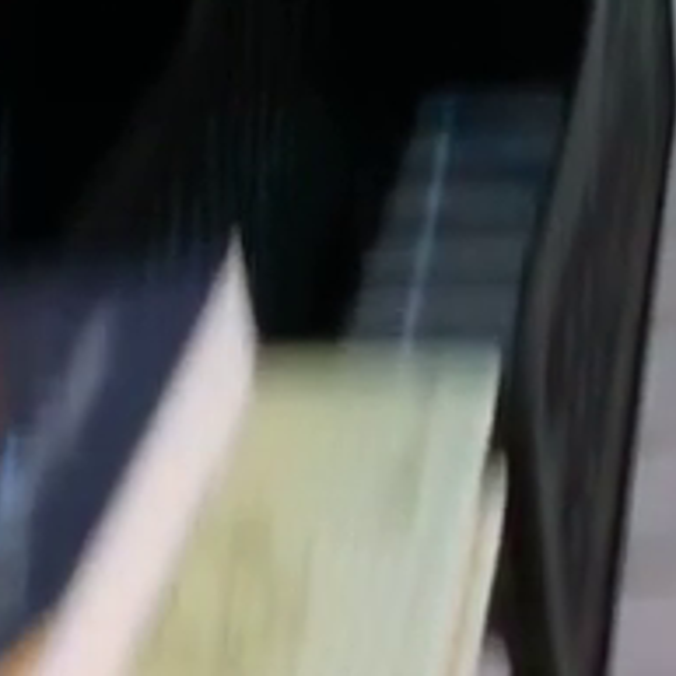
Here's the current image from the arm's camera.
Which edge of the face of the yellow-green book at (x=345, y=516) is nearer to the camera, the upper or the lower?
The lower edge.
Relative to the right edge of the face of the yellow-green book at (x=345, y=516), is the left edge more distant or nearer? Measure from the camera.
More distant.
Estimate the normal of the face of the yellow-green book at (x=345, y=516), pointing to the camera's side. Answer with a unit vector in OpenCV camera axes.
(-0.12, -0.78, -0.61)
